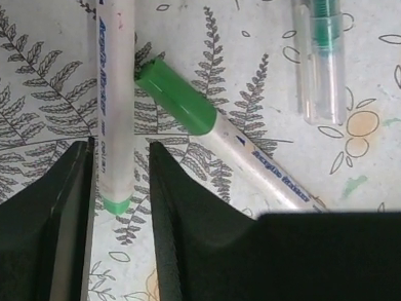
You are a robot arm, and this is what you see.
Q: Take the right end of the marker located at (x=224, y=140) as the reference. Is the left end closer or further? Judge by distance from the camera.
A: closer
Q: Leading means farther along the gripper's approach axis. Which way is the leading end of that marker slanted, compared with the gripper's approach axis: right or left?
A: left
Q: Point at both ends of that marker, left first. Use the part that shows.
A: (x=142, y=67) and (x=315, y=220)
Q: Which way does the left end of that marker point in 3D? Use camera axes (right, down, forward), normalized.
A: x=-0.69, y=-0.60, z=-0.40
